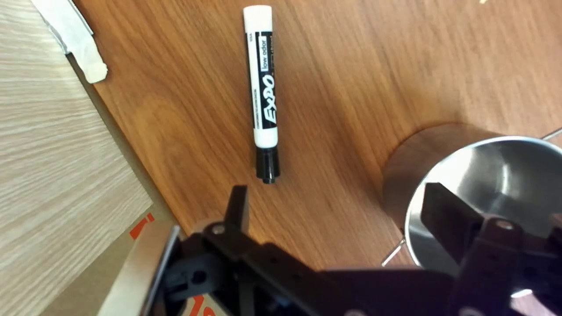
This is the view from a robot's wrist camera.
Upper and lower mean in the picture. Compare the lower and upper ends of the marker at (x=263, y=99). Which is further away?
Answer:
The lower end.
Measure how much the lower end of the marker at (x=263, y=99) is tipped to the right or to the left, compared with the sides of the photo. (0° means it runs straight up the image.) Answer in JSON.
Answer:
{"direction": "right", "degrees": 4}
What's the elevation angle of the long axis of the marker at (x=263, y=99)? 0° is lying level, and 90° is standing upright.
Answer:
3°.
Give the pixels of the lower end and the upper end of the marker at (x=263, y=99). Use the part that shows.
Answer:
(x=269, y=183) and (x=257, y=5)
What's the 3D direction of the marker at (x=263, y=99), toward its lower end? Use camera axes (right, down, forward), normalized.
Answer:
[0.05, 0.95, 0.32]
